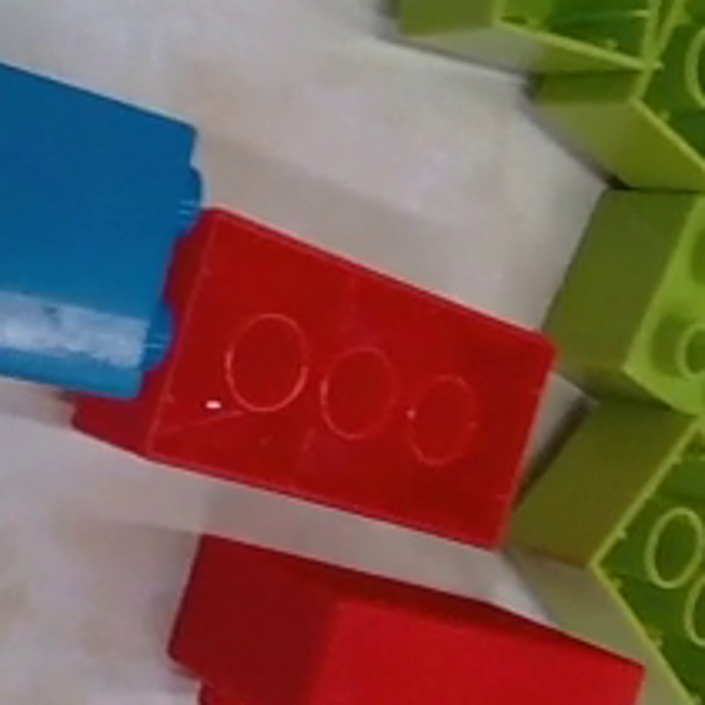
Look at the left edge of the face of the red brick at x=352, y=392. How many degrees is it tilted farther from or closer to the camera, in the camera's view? 40 degrees closer to the camera
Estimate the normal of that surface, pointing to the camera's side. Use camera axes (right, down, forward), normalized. (0.62, 0.23, -0.75)
